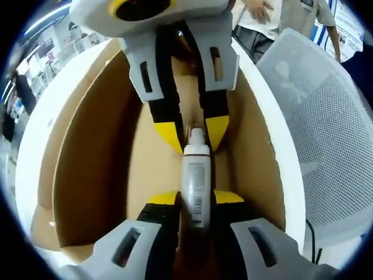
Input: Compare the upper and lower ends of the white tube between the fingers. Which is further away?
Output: upper
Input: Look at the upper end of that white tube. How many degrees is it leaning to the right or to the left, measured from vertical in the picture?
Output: left by 2 degrees
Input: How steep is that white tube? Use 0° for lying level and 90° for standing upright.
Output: 5 degrees
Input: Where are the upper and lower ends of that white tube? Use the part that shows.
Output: [195, 127] and [198, 229]
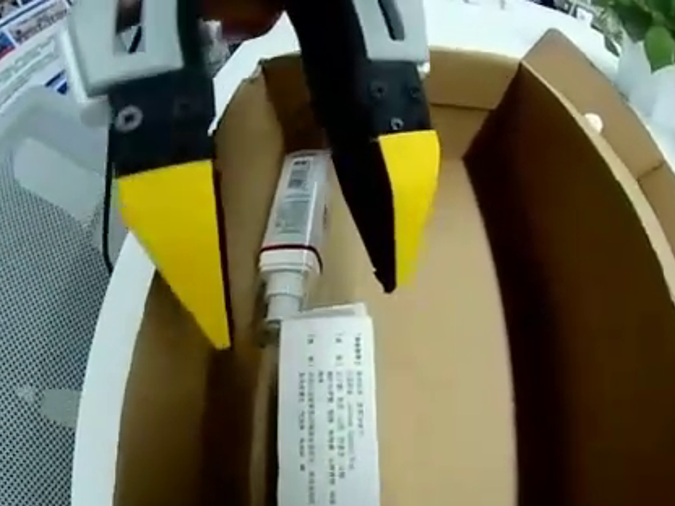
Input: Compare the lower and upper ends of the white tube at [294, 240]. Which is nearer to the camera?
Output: lower
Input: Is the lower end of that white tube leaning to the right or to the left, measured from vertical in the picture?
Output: left
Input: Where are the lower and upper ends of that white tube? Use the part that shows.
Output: [277, 332] and [314, 149]
